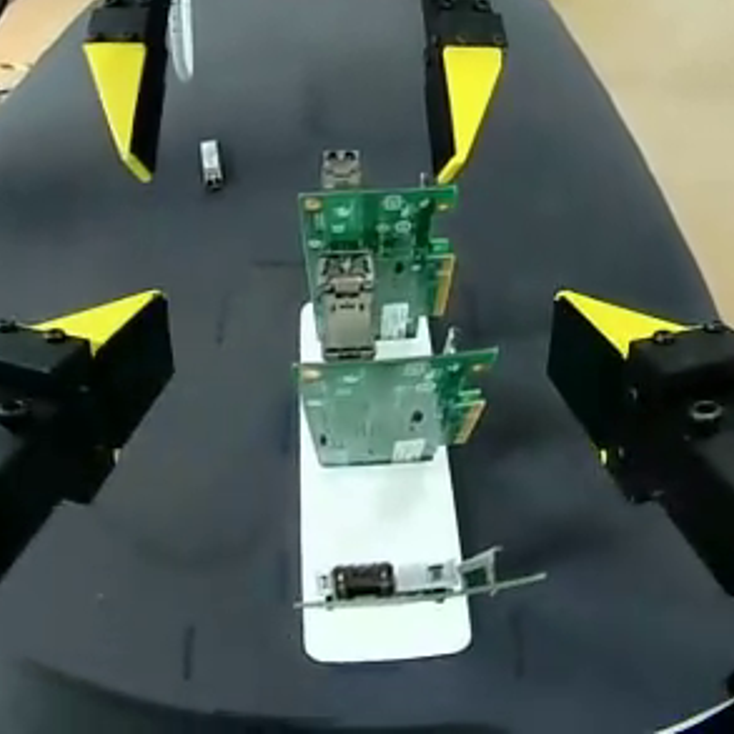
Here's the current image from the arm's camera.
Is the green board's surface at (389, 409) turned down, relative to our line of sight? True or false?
True.
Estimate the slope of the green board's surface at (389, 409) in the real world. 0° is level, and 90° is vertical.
89 deg.
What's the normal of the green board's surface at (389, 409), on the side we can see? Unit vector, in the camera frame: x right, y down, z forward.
[0.06, 0.89, -0.45]
